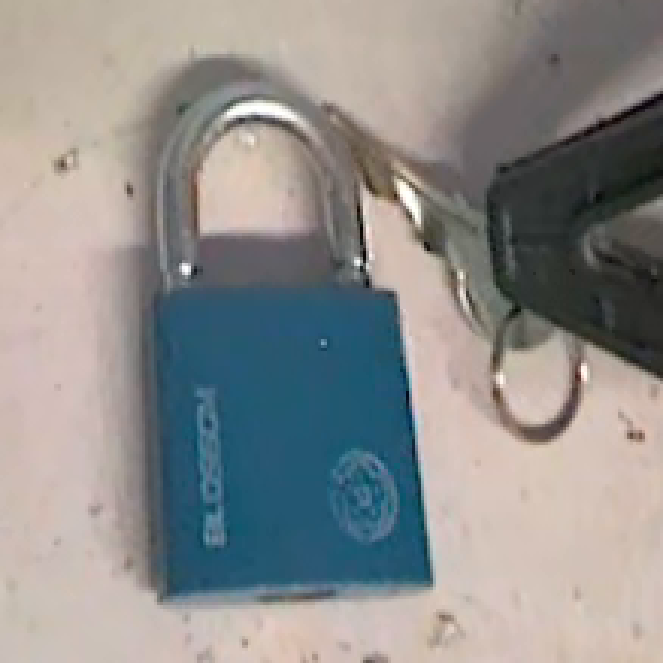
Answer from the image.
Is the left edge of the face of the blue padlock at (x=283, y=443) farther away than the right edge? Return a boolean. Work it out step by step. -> Normal (right, down, forward): [0.28, -0.22, -0.93]
Result: false
